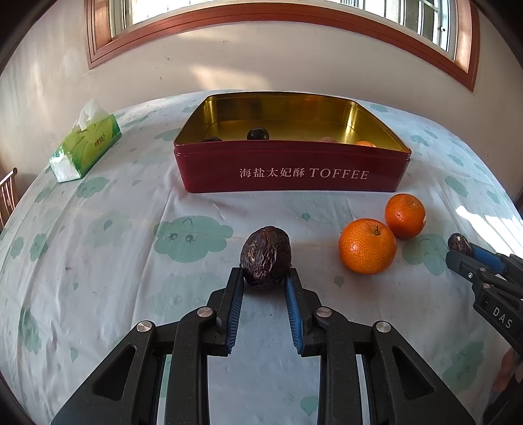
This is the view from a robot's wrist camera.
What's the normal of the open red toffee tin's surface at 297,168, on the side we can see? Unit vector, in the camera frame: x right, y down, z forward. x=0.03, y=0.71, z=-0.70
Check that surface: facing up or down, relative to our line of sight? Down
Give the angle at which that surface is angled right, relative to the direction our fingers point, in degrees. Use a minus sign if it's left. 2
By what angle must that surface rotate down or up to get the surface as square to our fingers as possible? Turn it 33 degrees up
